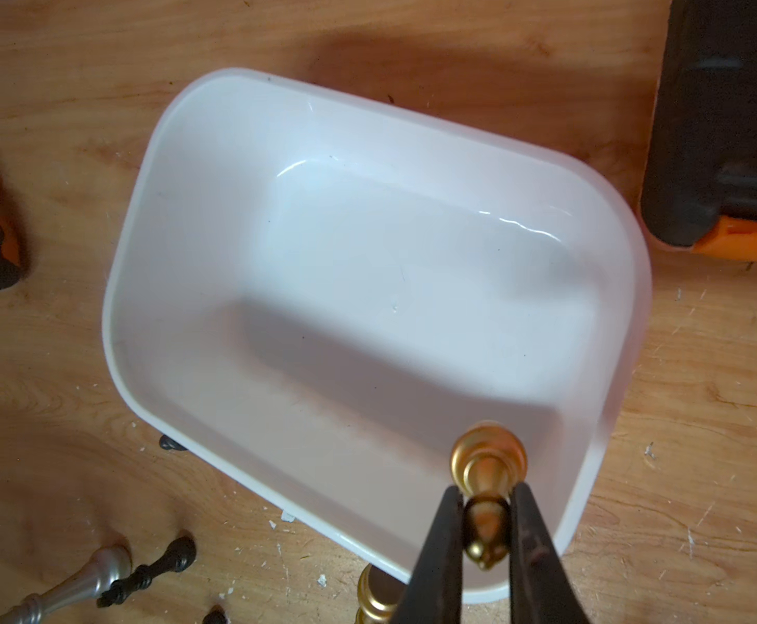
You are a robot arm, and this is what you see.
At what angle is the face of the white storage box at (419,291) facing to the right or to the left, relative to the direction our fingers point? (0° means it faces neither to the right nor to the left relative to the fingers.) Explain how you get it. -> Normal (right, down, forward): x=-0.53, y=0.00, z=-0.85
Fingers: x=0.27, y=-0.46, z=0.84
Result: to the left by 16°
